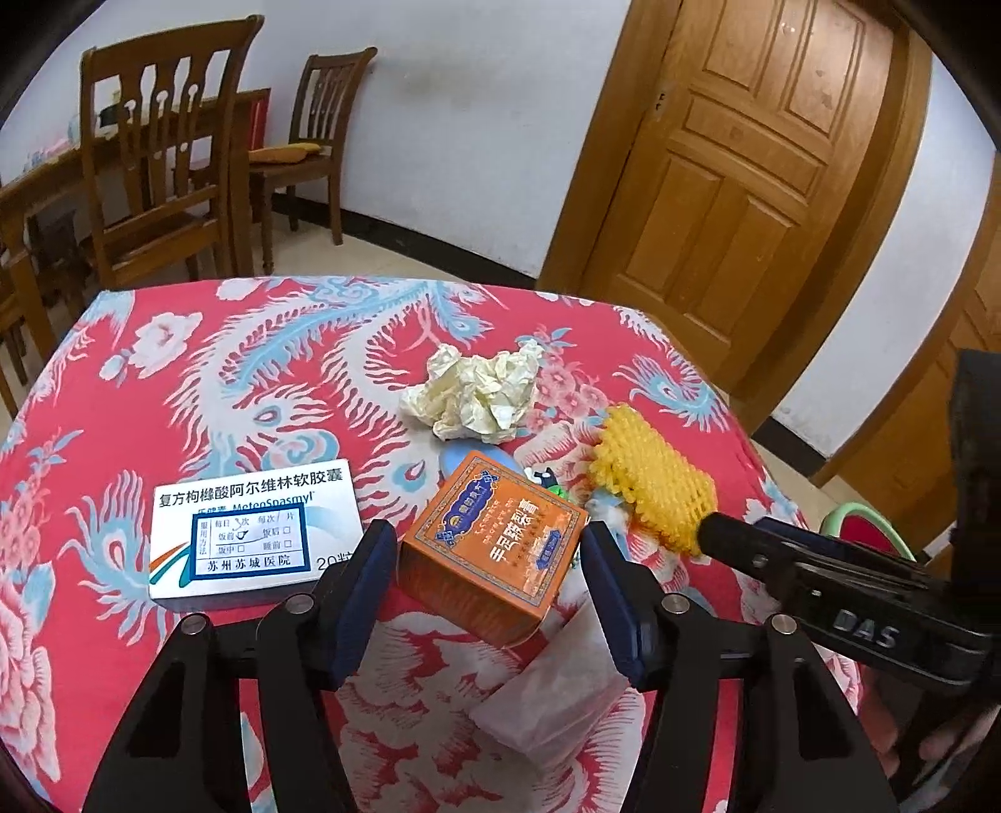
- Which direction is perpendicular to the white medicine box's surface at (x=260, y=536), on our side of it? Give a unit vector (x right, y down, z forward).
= [0.25, -0.69, -0.68]
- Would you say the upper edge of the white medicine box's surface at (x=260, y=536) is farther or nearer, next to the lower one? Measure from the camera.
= Farther
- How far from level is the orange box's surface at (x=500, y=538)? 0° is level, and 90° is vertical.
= 3 degrees
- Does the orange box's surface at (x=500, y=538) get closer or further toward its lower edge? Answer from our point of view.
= Closer
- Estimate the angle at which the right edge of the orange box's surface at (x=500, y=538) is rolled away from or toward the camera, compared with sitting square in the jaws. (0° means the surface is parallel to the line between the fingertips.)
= Away by 11 degrees
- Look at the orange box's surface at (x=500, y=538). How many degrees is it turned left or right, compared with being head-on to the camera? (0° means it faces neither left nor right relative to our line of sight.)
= Right by 14 degrees
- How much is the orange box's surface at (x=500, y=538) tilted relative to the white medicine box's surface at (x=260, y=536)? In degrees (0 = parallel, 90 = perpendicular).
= 3 degrees
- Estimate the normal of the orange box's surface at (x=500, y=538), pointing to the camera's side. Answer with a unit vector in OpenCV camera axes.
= [0.21, -0.73, -0.65]
